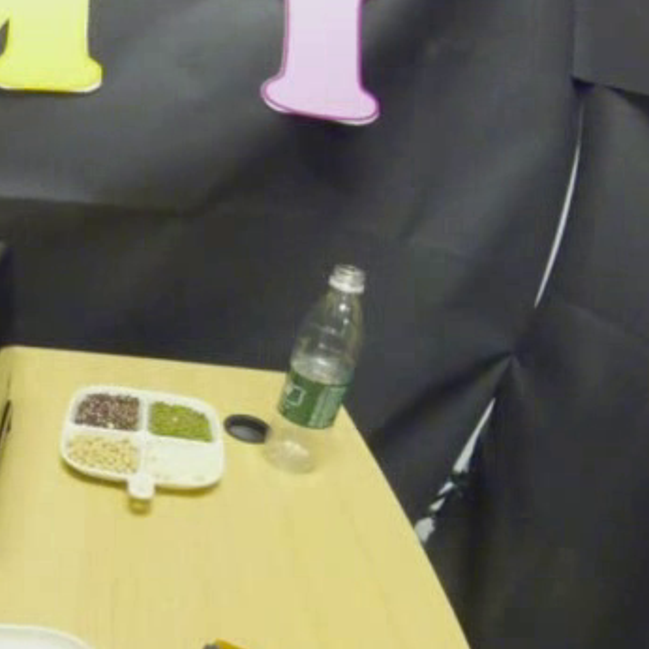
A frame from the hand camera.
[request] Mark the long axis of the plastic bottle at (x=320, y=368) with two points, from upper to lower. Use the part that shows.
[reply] (x=348, y=265) and (x=285, y=469)
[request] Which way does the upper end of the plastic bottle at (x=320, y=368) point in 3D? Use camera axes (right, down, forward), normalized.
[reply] x=0.26, y=-0.96, z=-0.13
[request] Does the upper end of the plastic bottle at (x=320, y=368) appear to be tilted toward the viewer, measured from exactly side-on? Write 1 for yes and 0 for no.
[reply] 1
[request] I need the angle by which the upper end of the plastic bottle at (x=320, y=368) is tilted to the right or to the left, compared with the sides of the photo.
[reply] 17° to the right
